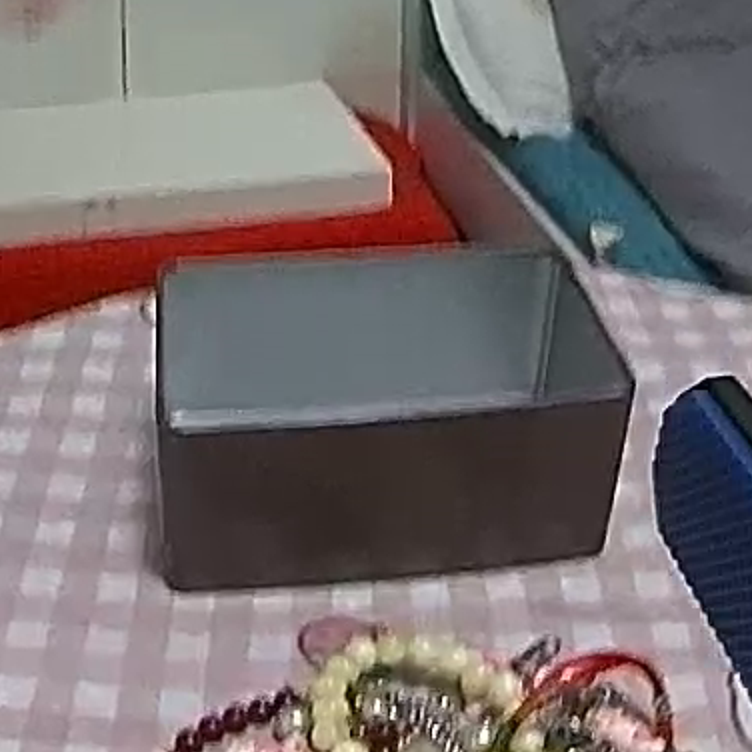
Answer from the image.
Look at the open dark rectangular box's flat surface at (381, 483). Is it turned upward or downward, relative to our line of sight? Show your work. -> Normal (right, down, forward): x=0.16, y=0.56, z=-0.81
Result: Down.
